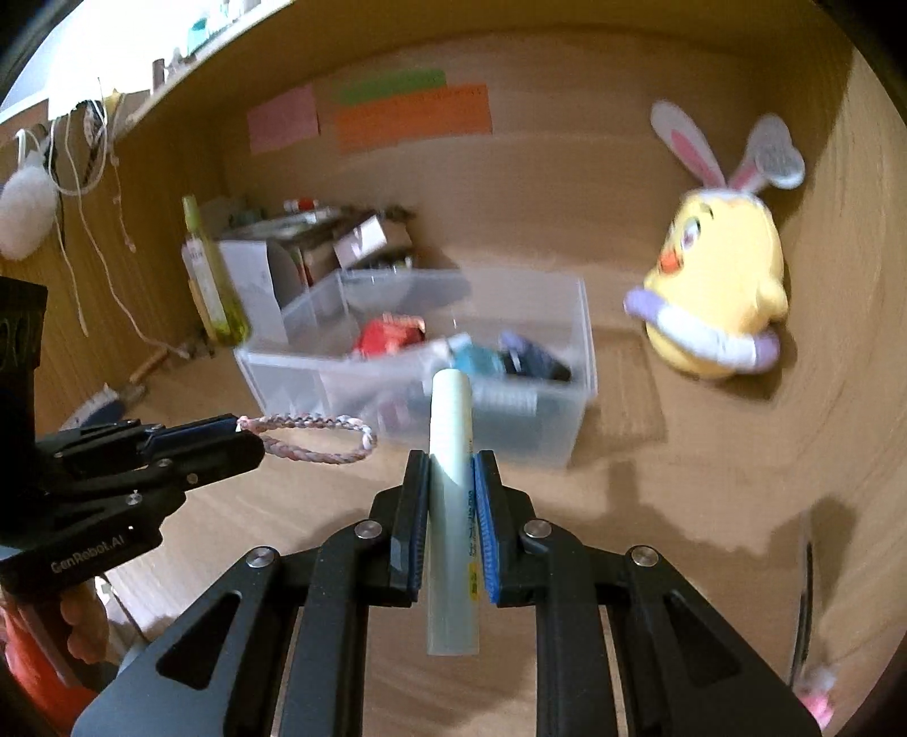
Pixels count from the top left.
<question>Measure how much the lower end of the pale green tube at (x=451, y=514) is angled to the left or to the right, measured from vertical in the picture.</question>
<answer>0 deg</answer>
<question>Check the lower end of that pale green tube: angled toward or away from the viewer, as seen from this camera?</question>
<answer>Toward</answer>
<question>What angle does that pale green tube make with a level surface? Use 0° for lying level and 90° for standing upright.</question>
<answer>19 deg</answer>
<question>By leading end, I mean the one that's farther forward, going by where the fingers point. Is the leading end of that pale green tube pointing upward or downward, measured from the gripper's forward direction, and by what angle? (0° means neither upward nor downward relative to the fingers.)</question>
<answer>Up by 41 deg</answer>
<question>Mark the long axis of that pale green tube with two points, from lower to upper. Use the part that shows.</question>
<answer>(x=450, y=656) and (x=451, y=369)</answer>
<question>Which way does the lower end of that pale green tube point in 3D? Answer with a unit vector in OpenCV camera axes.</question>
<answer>x=0.00, y=0.82, z=-0.58</answer>
